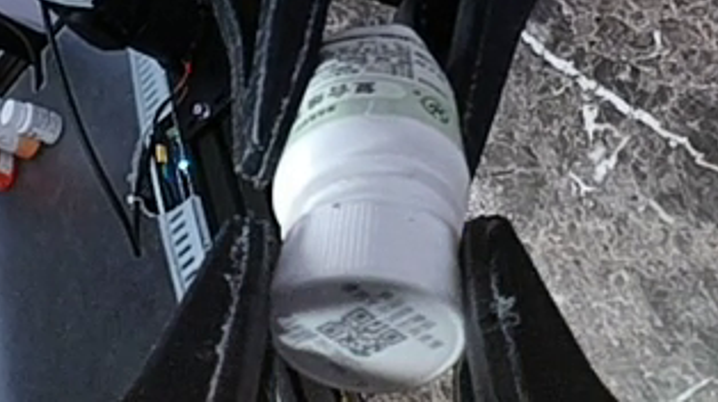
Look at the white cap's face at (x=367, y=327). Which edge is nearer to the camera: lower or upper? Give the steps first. Normal (right, down, forward): x=-0.07, y=0.61, z=-0.79
Result: The upper edge.
